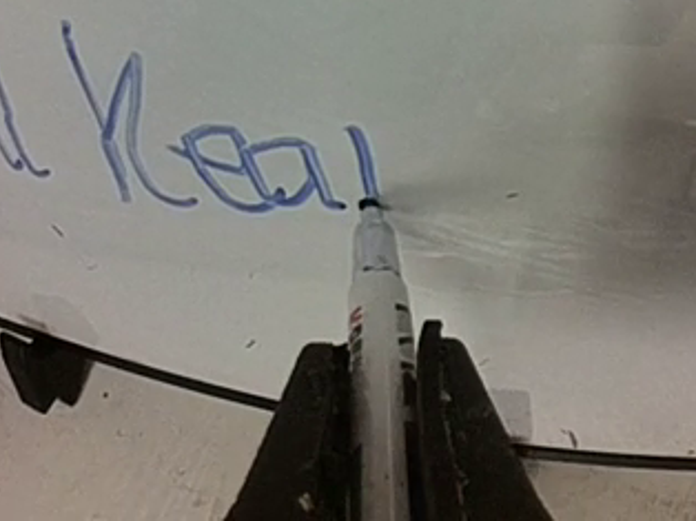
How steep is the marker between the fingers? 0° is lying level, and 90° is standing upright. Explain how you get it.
Ends: lower [384, 520]; upper [374, 198]
Axis, upper to lower (right, down, forward): [-0.02, 0.40, -0.92]
Up: [-0.27, -0.30, -0.91]
Result: 46°
